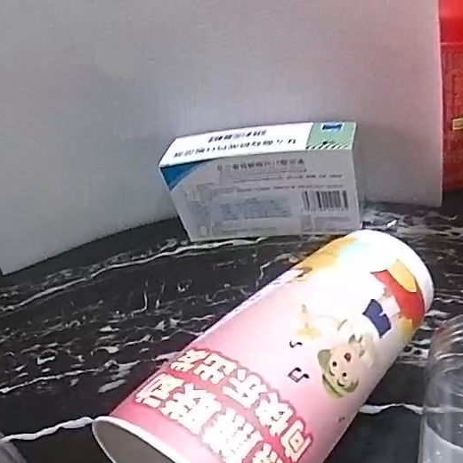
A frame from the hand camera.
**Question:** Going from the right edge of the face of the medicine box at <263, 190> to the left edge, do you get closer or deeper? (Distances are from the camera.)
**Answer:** Deeper.

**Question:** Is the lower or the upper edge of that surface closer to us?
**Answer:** Upper.

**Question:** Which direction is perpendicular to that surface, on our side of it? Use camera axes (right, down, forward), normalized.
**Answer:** [-0.20, 0.61, -0.77]

